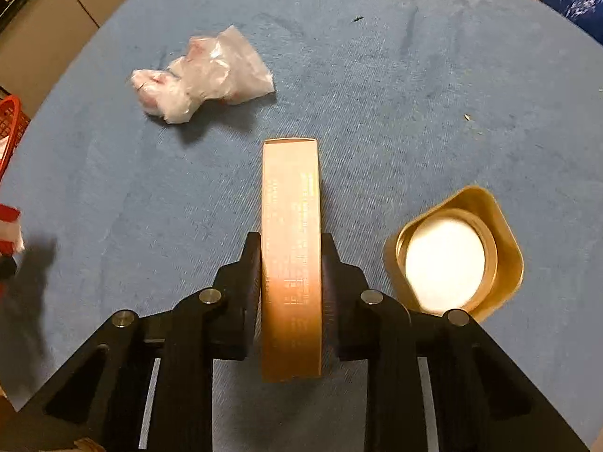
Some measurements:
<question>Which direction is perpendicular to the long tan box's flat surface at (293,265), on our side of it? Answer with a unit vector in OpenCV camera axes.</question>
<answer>[-0.02, -0.14, -0.99]</answer>
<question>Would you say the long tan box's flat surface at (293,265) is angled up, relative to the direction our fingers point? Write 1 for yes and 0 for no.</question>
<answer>1</answer>
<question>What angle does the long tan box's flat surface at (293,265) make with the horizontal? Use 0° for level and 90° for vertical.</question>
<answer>4°</answer>
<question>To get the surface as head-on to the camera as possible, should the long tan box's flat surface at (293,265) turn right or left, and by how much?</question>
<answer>turn it right by 3°</answer>
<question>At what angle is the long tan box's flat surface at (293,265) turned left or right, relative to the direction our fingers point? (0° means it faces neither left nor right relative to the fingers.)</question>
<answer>left by 5°</answer>
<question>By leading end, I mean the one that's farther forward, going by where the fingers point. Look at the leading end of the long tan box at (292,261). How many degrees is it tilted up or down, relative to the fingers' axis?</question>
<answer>up by 55°</answer>
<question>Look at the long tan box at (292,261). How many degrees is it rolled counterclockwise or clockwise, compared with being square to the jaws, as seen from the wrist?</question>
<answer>counterclockwise by 1°</answer>
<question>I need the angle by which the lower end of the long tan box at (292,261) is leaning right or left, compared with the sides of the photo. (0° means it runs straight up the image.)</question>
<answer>right by 1°</answer>
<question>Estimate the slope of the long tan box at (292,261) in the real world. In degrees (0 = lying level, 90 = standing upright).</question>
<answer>2°</answer>
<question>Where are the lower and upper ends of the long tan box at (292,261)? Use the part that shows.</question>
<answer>(294,381) and (289,138)</answer>
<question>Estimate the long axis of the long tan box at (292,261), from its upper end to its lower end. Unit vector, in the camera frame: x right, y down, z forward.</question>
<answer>[0.03, 0.99, -0.15]</answer>
